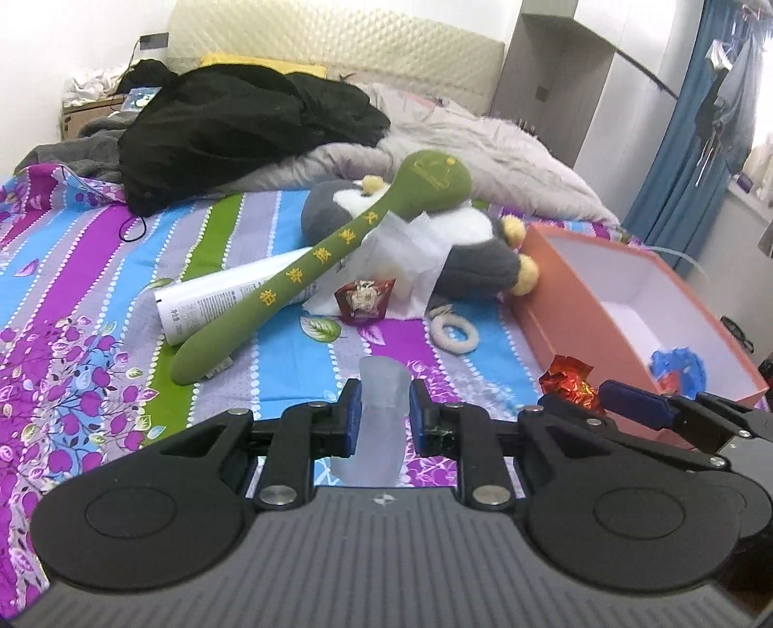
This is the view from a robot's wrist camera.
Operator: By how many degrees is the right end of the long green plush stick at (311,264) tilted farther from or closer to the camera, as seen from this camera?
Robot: Farther from the camera by 26 degrees
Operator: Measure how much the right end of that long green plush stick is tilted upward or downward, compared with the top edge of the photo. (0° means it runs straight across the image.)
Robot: Upward by 38 degrees
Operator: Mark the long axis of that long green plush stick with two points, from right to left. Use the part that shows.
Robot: (459,158) and (173,381)
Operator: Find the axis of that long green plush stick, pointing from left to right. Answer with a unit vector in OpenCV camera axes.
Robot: [0.66, -0.63, 0.40]
